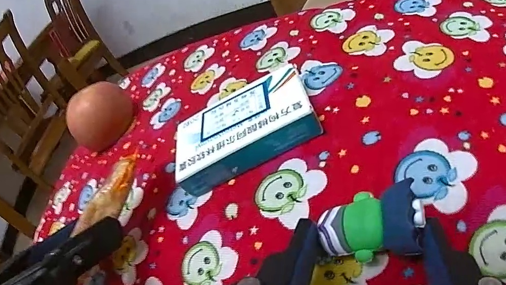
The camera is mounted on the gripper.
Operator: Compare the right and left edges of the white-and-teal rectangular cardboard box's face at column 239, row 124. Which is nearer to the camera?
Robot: Right
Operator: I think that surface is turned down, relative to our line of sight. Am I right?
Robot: No
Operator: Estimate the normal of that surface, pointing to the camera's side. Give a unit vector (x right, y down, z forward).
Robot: x=-0.47, y=-0.59, z=-0.66
